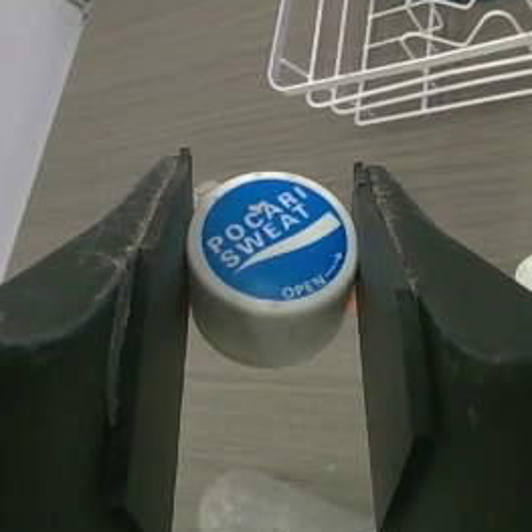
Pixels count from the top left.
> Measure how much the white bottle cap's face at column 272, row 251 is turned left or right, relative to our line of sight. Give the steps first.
Normal (right, down, forward): x=0.10, y=-0.56, z=-0.82
Result: 7° right
